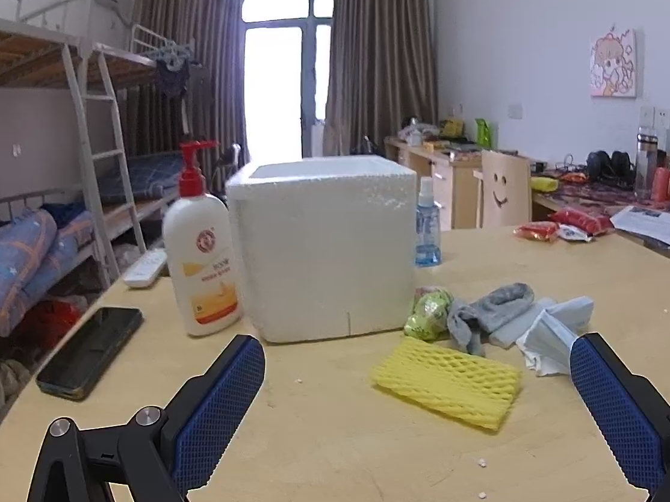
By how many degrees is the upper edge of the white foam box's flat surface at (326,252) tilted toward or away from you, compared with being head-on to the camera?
20 deg toward
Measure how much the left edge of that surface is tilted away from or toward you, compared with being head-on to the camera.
6 deg toward
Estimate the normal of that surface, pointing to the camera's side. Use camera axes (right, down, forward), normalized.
[0.11, 0.34, -0.93]
